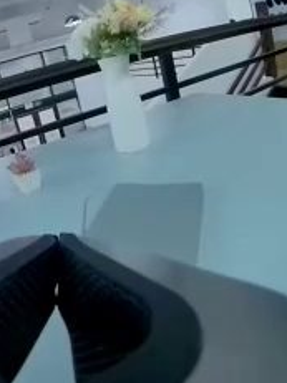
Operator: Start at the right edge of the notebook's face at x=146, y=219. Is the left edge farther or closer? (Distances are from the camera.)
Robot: Farther.
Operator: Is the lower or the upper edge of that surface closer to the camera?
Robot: The lower edge.
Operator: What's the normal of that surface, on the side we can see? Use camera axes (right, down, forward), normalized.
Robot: [-0.13, -0.84, -0.53]
